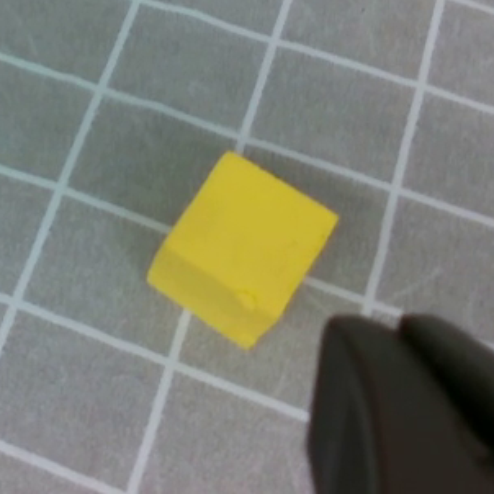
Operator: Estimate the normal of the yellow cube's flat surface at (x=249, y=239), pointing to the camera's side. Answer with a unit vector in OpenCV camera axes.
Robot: x=0.22, y=-0.32, z=-0.92
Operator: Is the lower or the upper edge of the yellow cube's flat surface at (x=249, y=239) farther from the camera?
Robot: the upper edge
